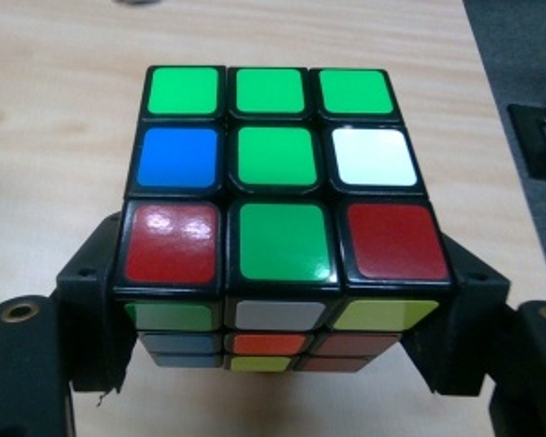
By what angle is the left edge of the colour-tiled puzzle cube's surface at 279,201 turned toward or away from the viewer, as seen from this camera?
toward by 7 deg
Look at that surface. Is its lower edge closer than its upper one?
yes
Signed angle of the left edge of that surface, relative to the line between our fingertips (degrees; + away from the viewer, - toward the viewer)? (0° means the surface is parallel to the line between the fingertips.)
1
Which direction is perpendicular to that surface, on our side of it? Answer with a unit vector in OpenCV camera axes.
x=0.10, y=-0.49, z=-0.87
